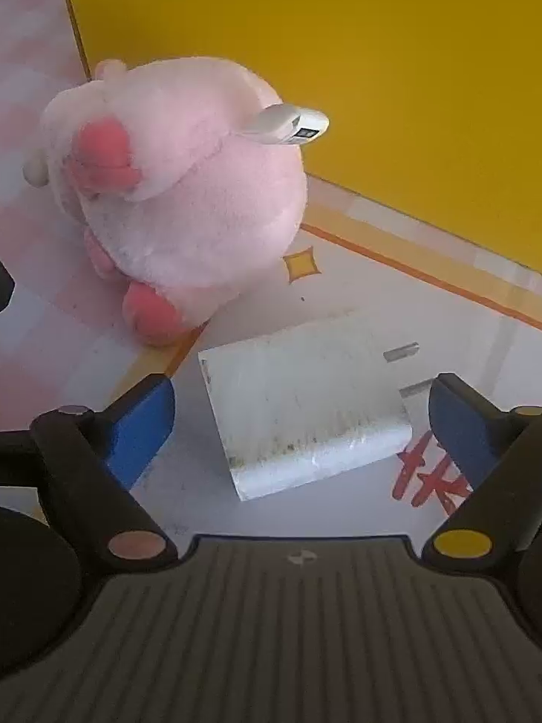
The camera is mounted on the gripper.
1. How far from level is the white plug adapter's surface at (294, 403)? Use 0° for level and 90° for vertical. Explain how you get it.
Normal (right, down, forward): [-0.08, -0.34, -0.94]
Up: [-0.02, -0.41, -0.91]
Result: 5°
